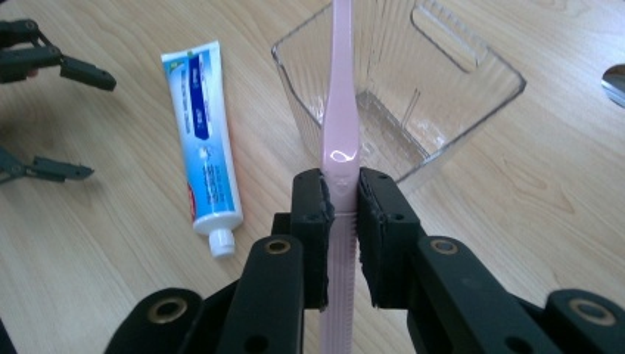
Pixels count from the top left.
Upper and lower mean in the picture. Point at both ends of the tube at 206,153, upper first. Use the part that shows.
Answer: 190,42 and 221,257
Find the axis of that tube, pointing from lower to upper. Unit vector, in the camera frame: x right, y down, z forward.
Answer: [-0.26, -0.87, 0.42]
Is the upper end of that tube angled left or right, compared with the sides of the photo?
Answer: Left
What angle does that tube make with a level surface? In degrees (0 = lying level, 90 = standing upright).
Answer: 5 deg
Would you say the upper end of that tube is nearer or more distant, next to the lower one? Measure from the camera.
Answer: More distant
